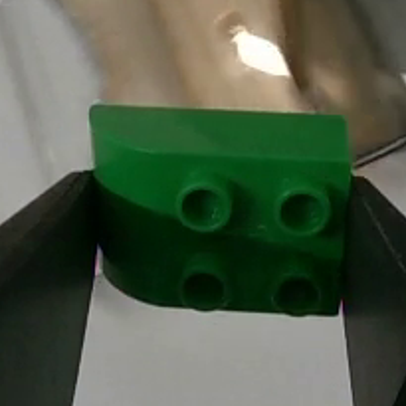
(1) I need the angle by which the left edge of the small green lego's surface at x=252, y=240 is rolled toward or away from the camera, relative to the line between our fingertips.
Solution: away from the camera by 3°
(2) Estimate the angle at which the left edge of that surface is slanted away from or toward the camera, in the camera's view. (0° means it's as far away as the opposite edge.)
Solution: away from the camera by 4°
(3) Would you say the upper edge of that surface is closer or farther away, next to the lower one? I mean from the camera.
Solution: closer
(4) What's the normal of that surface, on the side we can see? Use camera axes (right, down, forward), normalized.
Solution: (-0.12, 0.47, -0.88)
